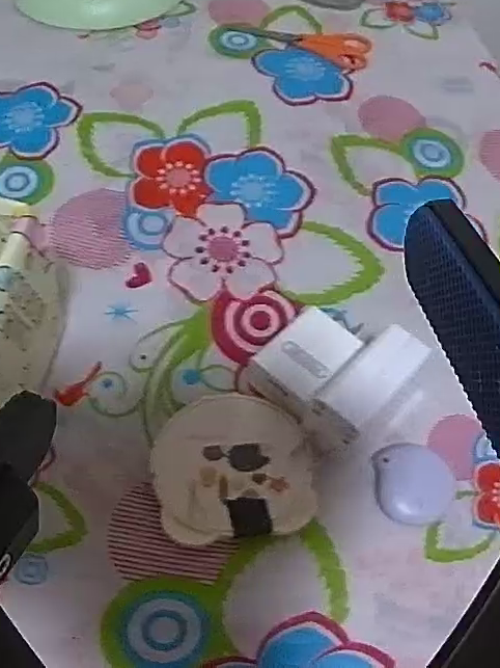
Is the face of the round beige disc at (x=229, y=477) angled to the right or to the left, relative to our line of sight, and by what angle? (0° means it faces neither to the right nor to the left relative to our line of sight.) 4° right.
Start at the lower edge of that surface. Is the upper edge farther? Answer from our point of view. Yes.
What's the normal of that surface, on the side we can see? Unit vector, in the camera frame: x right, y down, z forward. [0.08, -0.50, -0.86]
